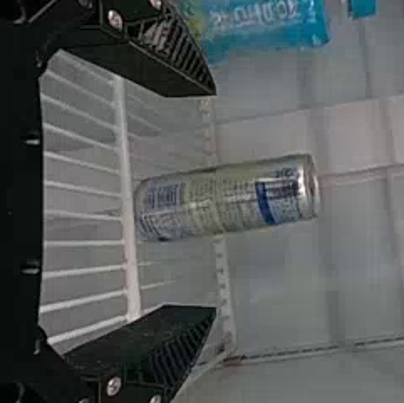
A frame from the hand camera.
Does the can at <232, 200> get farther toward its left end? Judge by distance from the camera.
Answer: Yep.
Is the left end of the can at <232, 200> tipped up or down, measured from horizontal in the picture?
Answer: Down.
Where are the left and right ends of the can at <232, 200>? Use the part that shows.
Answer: <135, 217> and <318, 184>
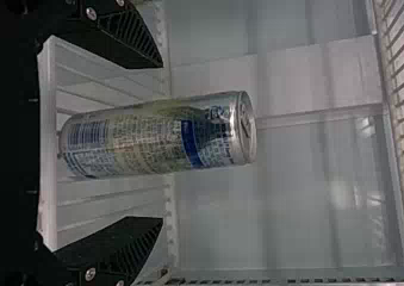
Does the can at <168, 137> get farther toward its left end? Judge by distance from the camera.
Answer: Yep.
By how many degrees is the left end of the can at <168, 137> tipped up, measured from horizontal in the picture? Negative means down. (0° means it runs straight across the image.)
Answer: -8
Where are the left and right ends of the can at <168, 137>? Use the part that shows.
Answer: <59, 153> and <255, 125>
